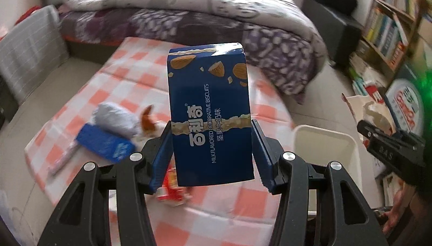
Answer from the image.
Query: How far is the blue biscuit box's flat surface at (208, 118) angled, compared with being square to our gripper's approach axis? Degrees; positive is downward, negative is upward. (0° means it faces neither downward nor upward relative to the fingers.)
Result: -21
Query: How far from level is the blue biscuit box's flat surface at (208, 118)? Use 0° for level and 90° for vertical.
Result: 44°
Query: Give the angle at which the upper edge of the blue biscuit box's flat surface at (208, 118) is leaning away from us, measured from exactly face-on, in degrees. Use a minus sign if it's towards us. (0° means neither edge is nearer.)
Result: -6
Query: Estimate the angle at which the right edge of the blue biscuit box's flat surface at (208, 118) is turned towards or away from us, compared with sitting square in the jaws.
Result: towards by 1°
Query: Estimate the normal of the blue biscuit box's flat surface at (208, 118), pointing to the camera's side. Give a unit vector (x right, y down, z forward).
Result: [0.01, 0.13, -0.99]
